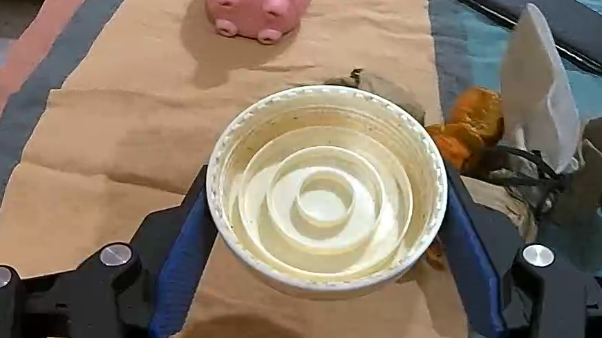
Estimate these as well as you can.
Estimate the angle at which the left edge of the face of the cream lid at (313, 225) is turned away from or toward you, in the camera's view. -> Toward by 4 degrees.
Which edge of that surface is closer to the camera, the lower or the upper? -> Lower.
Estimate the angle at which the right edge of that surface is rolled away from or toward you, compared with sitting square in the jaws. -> Away by 4 degrees.
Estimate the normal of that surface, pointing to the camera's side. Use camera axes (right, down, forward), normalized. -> x=0.04, y=-0.35, z=-0.94
